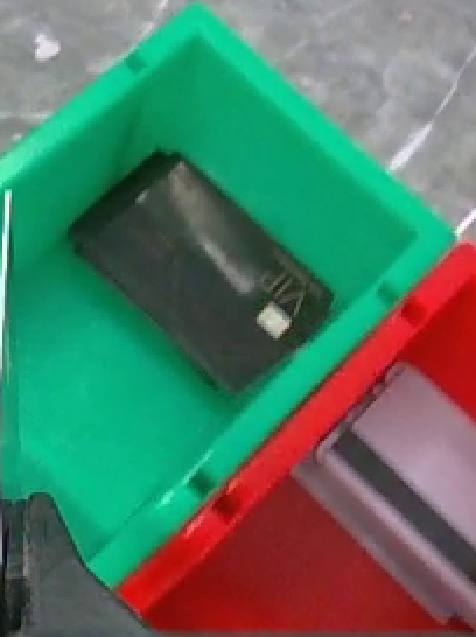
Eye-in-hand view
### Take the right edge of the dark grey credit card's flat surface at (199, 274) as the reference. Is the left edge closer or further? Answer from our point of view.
Closer

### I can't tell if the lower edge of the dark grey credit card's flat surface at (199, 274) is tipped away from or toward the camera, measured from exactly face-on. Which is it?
Toward the camera

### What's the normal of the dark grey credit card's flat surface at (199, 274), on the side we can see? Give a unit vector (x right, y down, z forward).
[0.26, -0.32, -0.91]

